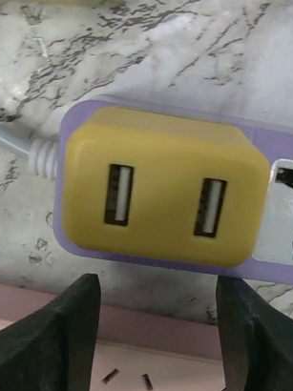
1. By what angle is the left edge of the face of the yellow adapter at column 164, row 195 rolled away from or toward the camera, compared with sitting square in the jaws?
4° toward.
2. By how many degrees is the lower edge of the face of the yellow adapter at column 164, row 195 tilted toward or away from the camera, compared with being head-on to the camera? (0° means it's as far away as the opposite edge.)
16° away.
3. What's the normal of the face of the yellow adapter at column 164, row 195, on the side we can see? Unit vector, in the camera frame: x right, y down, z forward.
[0.00, 0.27, -0.96]
